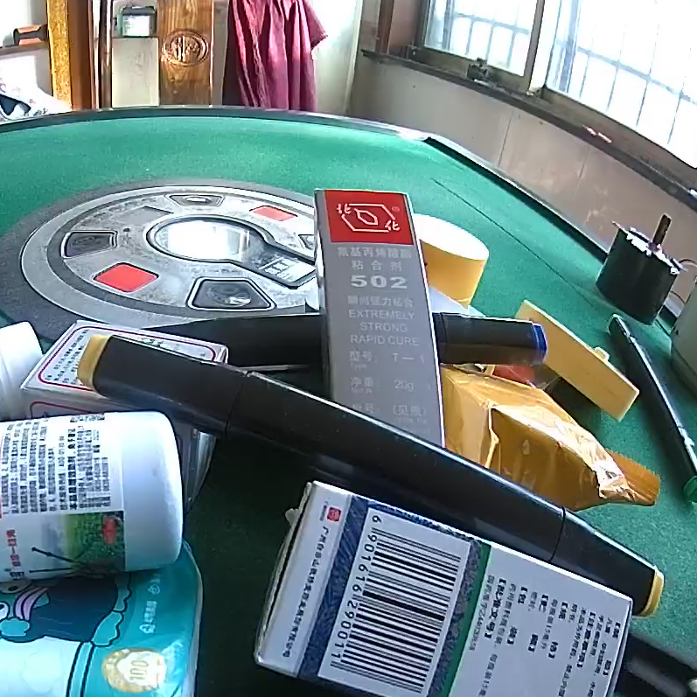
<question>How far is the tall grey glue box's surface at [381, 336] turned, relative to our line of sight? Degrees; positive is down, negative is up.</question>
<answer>-29</answer>
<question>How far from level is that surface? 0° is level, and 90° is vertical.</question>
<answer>30 degrees</answer>
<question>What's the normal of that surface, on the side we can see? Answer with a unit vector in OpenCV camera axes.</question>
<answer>(0.05, -0.47, -0.88)</answer>
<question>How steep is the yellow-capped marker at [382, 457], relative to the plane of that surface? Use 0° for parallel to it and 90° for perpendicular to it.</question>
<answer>8 degrees</answer>
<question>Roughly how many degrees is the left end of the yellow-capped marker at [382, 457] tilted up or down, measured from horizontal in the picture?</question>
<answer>Up by 23 degrees</answer>
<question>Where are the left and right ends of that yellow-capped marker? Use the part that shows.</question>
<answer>[84, 356] and [659, 596]</answer>
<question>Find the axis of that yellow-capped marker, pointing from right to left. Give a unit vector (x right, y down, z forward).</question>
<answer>(-0.94, -0.34, -0.04)</answer>
